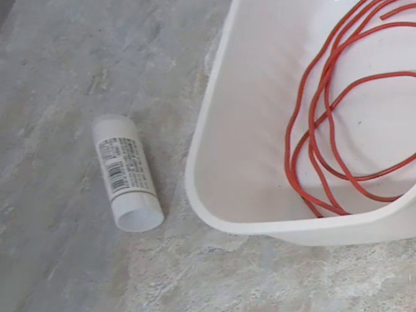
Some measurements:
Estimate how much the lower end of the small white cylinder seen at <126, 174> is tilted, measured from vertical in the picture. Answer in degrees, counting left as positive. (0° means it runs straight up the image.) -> -17
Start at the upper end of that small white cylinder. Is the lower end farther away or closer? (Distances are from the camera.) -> Closer
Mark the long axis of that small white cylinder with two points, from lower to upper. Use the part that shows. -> <143, 231> and <108, 114>
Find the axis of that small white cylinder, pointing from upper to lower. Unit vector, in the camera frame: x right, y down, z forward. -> (0.19, 0.71, -0.67)
